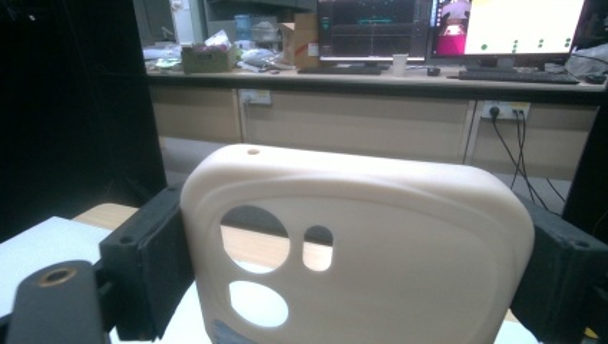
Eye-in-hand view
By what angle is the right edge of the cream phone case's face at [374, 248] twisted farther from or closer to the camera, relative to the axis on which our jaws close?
11 degrees closer

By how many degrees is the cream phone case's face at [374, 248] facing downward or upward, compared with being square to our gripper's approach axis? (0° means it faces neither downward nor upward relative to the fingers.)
1 degree down

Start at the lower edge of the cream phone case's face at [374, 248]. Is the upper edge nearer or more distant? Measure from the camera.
nearer

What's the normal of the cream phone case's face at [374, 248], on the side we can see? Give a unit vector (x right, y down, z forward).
(-0.19, 0.31, -0.93)

